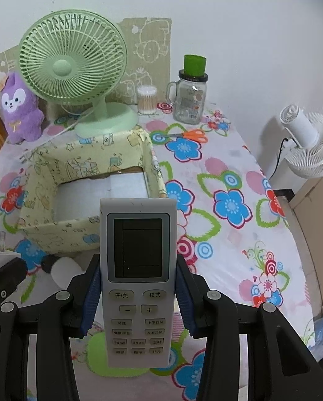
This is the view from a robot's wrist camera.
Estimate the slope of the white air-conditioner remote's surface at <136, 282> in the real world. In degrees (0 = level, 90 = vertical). 29°
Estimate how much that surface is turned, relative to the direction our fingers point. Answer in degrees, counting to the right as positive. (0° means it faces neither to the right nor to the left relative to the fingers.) 0
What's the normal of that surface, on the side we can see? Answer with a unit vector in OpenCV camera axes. [0.13, -0.09, -0.99]
